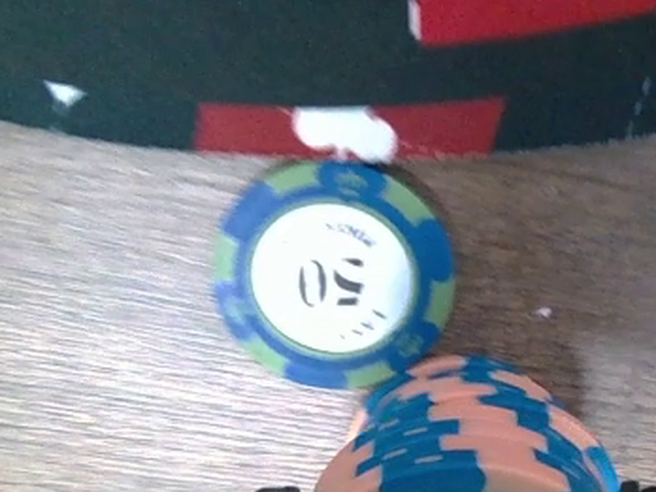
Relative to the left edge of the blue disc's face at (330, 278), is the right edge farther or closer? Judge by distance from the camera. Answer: Closer.
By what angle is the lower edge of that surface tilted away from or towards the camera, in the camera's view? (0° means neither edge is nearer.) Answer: 20 degrees away.
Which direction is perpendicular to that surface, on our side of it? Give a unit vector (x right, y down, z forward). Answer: [-0.15, 0.30, -0.94]
